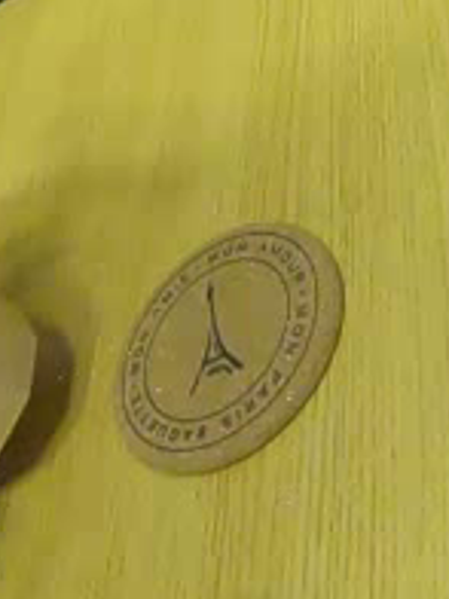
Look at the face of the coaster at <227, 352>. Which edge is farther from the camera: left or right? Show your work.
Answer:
Normal (right, down, forward): (-0.65, -0.47, -0.60)
Result: the left edge
